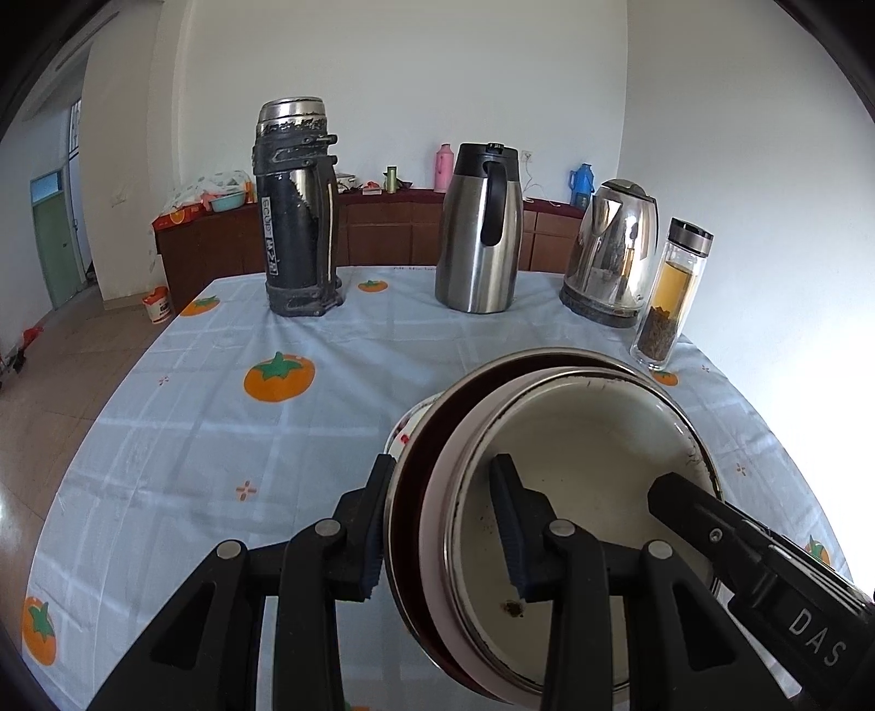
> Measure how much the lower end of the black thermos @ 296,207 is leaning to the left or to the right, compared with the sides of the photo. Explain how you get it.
Ends: lower 308,318; upper 295,96
Result: Right by 4°
